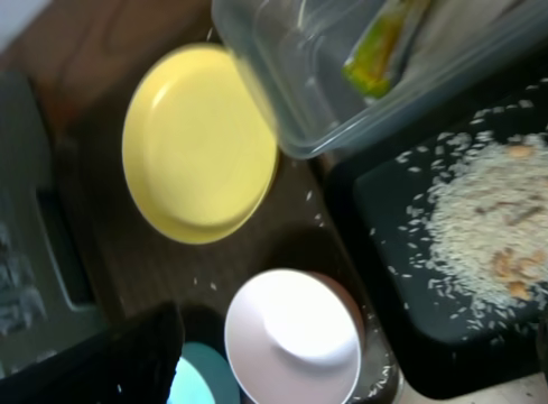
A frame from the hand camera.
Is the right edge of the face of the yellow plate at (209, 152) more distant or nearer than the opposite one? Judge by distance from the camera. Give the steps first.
Normal (right, down, forward): x=-0.52, y=0.04, z=-0.85
Result: Nearer.
